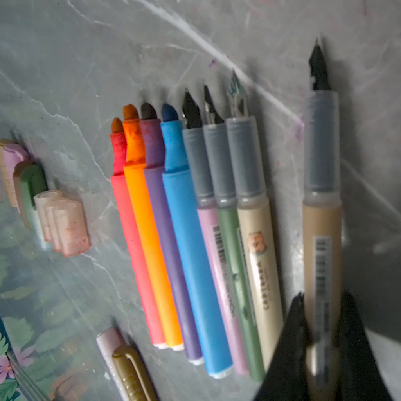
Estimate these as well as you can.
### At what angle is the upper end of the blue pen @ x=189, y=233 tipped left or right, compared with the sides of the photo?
12 degrees left

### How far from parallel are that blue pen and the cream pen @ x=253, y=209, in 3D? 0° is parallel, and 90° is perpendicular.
2 degrees

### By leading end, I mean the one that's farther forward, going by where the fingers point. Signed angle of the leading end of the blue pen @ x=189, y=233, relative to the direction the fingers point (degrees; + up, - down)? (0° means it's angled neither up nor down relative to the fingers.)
72

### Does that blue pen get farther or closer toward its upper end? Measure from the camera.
Closer

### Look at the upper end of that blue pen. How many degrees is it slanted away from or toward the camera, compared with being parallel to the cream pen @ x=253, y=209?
2 degrees away

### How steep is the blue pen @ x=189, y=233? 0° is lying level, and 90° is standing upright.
2 degrees

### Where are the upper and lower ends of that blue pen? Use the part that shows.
x=163, y=104 and x=220, y=379

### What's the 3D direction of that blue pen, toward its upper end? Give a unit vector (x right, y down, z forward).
[-0.21, -0.95, -0.22]

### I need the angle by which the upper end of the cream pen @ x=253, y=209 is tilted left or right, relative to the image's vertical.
8 degrees left

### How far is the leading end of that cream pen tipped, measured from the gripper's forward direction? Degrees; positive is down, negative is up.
-74

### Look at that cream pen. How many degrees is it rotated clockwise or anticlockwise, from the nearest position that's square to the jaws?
6 degrees anticlockwise

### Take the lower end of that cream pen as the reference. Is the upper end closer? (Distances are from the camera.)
Yes

